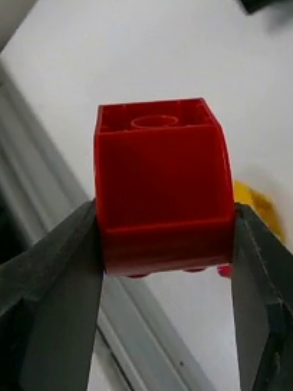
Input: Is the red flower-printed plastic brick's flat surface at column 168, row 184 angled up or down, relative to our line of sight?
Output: Up
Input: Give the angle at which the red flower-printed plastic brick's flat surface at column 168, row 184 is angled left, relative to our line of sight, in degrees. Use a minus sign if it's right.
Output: -2
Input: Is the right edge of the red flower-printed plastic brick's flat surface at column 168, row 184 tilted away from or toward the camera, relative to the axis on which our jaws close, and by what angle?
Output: Away by 4°
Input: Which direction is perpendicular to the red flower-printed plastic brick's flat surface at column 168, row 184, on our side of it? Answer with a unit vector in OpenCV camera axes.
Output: x=-0.01, y=-0.23, z=-0.97
